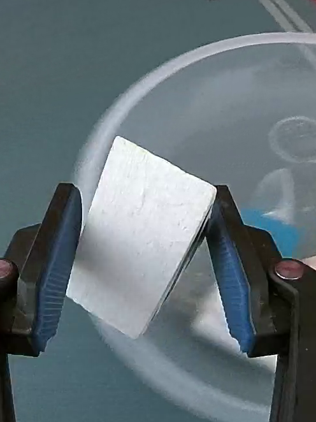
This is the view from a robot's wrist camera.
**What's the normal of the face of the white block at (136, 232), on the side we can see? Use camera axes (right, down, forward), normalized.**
[-0.45, 0.17, -0.88]

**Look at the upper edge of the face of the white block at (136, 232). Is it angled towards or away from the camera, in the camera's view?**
Towards.

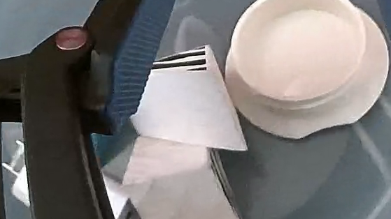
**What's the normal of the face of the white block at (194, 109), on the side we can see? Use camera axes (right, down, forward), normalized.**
[-0.70, 0.20, -0.68]

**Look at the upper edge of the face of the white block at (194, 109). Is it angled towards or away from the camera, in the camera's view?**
Towards.

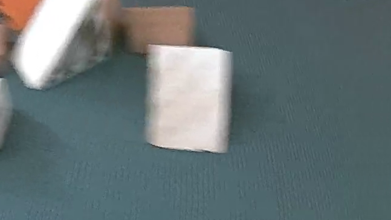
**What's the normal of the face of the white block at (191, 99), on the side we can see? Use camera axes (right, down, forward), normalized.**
[0.06, 0.05, -1.00]

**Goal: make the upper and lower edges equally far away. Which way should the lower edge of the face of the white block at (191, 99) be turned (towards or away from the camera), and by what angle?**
Turn it towards the camera by 1 degree.

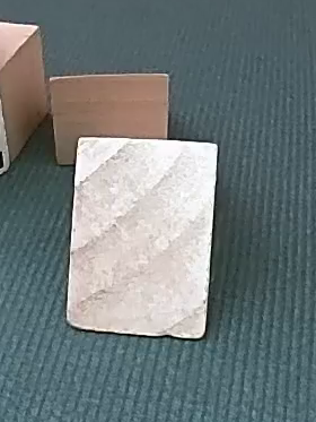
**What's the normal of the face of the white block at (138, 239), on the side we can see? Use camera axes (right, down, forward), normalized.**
[-0.08, -0.10, -0.99]

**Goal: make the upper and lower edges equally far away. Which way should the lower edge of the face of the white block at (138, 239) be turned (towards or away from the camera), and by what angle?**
Turn it away from the camera by 4 degrees.

